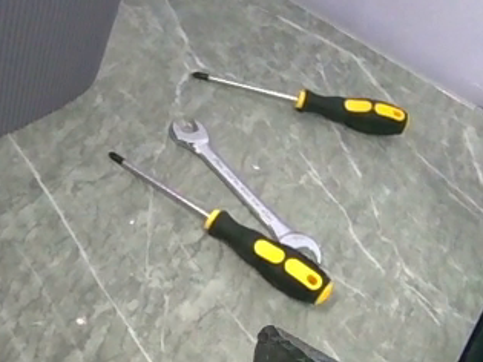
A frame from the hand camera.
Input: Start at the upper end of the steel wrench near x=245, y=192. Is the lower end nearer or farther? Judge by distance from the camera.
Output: Nearer
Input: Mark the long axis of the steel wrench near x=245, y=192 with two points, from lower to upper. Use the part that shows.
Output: x=318, y=267 and x=175, y=120
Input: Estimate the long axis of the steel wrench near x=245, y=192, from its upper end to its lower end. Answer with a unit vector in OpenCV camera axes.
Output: (0.66, 0.68, -0.32)
